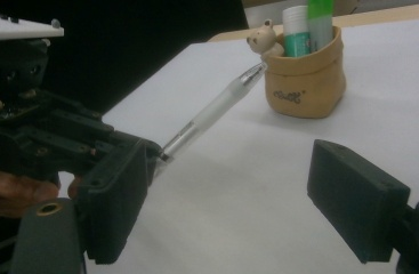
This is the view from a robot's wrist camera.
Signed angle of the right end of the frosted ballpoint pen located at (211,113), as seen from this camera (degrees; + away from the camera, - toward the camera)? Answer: -20
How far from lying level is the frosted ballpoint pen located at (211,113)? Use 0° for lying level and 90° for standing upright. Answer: 22°.
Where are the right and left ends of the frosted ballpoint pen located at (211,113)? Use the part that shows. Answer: (265,64) and (159,160)
